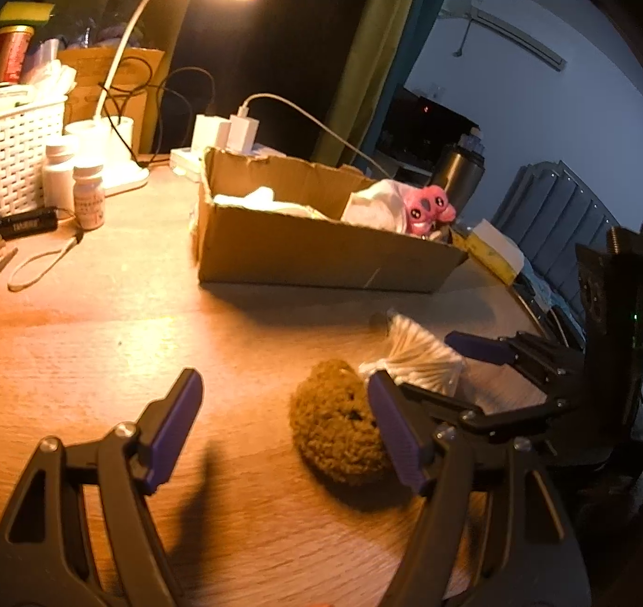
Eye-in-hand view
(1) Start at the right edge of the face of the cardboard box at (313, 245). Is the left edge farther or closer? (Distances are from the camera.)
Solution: Closer
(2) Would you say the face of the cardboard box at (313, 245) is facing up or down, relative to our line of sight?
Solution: Down
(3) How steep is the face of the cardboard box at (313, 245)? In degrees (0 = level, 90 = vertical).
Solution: 81°
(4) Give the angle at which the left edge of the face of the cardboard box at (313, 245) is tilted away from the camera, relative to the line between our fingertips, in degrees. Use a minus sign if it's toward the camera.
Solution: -11
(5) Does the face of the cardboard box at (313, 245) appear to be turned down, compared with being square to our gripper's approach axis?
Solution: Yes
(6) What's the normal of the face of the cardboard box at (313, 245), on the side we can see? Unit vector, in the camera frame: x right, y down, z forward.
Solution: [0.26, 0.82, -0.50]
